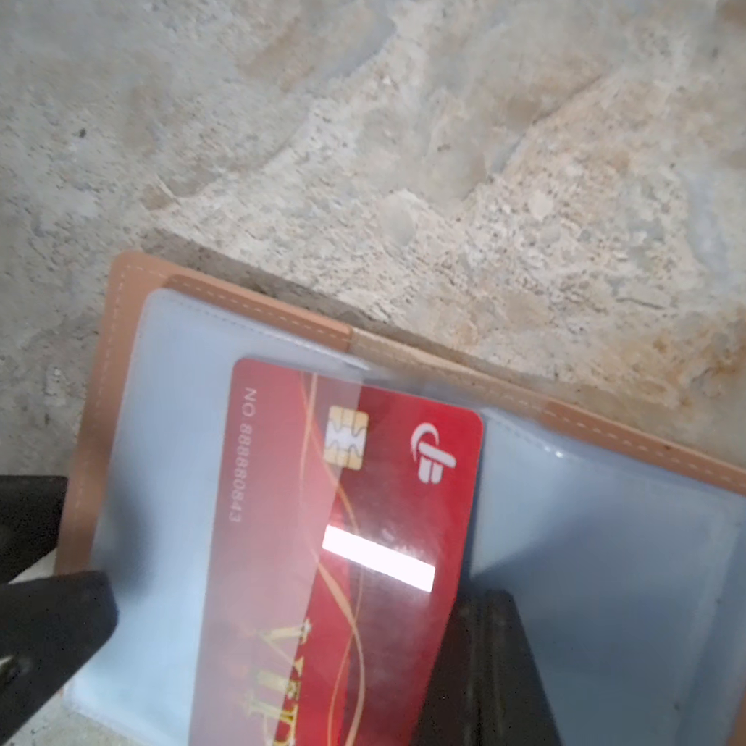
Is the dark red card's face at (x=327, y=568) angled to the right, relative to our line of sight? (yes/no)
no
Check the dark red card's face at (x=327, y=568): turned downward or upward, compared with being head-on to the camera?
down
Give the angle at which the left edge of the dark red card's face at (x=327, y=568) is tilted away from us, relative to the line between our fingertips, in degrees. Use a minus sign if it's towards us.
12
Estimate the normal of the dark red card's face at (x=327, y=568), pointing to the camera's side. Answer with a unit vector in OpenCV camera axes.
(-0.41, 0.08, -0.91)
